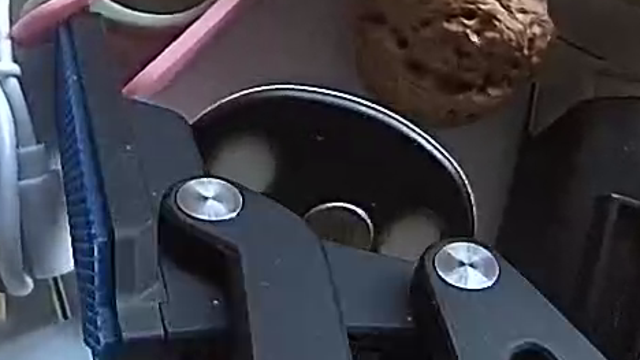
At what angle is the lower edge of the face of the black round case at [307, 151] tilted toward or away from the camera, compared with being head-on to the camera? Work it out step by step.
Normal (right, down, forward): [0.08, 0.14, -0.99]
Result: Away by 6°.
